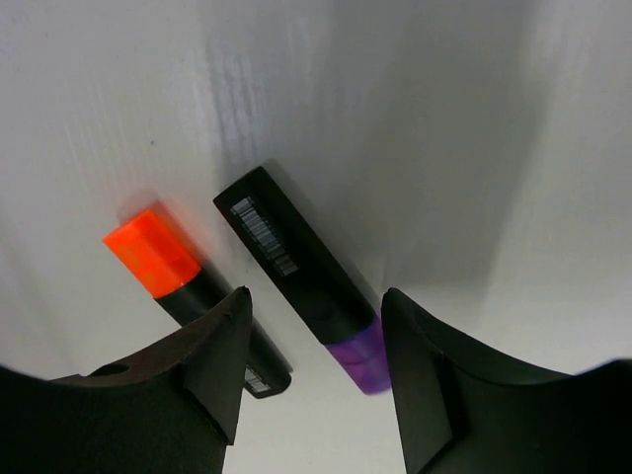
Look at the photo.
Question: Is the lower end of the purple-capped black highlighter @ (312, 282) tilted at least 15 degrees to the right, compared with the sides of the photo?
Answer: Yes

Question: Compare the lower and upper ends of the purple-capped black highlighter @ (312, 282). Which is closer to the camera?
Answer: Upper

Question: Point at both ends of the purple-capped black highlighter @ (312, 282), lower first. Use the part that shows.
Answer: (387, 388) and (240, 179)

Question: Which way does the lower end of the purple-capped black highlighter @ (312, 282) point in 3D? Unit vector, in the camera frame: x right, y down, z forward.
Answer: x=0.55, y=0.81, z=0.22

